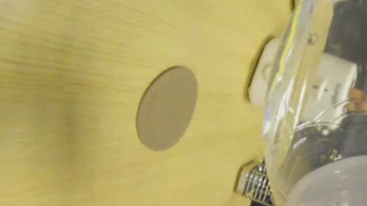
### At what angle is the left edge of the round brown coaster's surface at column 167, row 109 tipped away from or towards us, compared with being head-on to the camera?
Towards us by 48°.

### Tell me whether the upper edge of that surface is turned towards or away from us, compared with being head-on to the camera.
Towards us.

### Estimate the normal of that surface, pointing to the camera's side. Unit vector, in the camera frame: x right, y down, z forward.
x=0.76, y=0.23, z=-0.61

